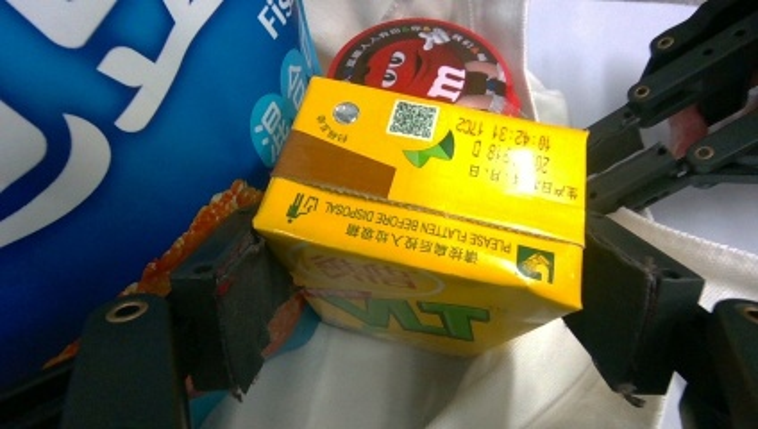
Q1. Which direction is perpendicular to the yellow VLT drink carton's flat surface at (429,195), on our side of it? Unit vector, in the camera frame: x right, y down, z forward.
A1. x=-0.01, y=-0.38, z=-0.93

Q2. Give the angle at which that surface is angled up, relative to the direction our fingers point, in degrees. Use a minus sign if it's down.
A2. 40

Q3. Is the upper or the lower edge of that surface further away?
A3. upper

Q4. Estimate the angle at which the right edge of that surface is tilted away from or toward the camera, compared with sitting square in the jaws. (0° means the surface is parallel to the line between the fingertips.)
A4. 1 degree toward

